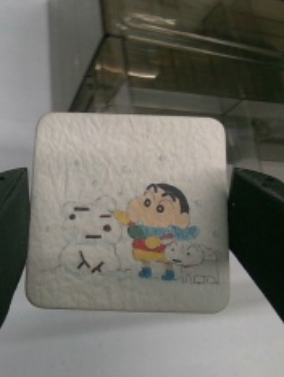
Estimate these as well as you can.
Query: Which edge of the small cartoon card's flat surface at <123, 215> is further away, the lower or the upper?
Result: the upper edge
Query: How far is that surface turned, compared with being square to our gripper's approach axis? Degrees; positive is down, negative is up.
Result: -30
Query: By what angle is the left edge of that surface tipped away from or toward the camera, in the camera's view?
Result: 3 degrees toward the camera
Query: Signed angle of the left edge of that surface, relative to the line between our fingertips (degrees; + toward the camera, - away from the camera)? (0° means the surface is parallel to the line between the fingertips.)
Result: 0
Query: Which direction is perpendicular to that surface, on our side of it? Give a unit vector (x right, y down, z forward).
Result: x=0.11, y=-0.23, z=-0.97
